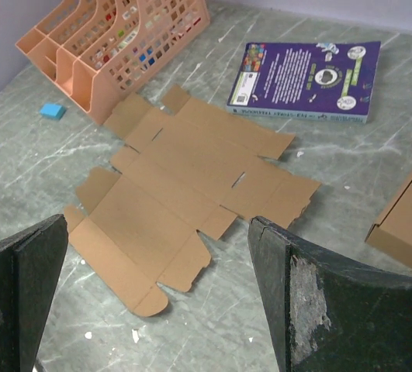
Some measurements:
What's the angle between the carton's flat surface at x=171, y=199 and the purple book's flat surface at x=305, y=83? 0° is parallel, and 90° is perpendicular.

3°

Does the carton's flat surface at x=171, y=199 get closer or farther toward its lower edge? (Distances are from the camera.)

closer

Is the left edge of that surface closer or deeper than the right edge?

deeper

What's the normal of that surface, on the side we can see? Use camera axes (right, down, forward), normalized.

x=-0.25, y=-0.45, z=-0.85

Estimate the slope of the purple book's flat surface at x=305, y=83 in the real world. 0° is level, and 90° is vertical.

3°

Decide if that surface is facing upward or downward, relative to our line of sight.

up

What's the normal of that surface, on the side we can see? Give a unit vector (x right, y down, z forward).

x=-0.26, y=-0.41, z=-0.87

